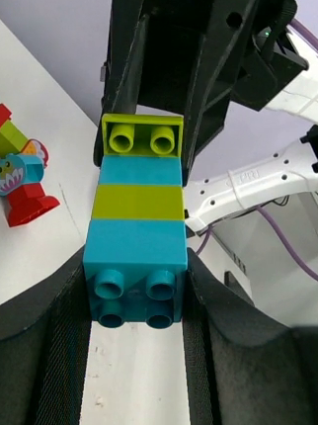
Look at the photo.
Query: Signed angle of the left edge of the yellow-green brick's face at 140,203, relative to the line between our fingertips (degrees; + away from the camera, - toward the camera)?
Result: 1
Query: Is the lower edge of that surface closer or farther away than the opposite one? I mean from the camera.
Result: closer
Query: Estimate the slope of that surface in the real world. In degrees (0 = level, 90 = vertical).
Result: 55°
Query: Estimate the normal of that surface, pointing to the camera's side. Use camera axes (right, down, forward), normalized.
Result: x=0.00, y=-0.72, z=-0.69
